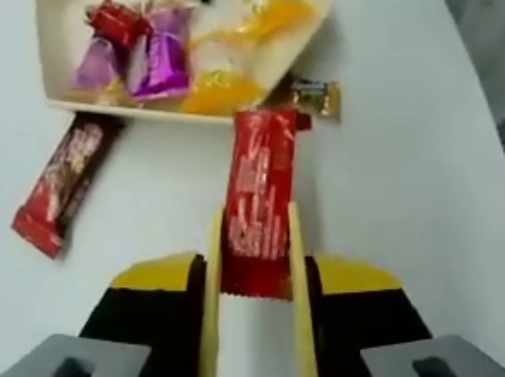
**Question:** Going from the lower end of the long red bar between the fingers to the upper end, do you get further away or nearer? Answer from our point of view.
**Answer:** further away

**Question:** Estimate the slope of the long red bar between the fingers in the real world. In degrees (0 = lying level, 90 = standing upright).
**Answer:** 1 degree

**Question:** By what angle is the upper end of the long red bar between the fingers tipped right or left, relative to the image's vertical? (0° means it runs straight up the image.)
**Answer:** 5 degrees right

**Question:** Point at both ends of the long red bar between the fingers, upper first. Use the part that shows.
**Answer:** x=266, y=107 and x=250, y=297

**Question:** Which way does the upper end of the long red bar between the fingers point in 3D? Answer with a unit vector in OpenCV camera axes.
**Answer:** (0.09, -0.94, 0.32)

